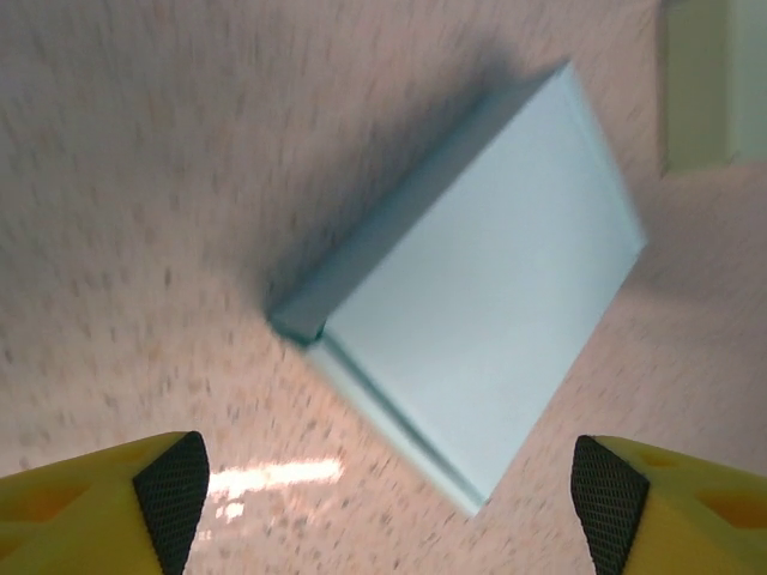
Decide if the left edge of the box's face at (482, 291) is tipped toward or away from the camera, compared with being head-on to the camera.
Toward.
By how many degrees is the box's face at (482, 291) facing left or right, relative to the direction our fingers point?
Right by 36 deg.
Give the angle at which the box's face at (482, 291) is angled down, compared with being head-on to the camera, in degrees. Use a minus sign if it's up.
6
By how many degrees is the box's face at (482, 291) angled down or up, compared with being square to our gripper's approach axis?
Up by 22 deg.
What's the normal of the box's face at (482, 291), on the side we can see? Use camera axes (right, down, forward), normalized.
x=0.54, y=0.07, z=-0.84
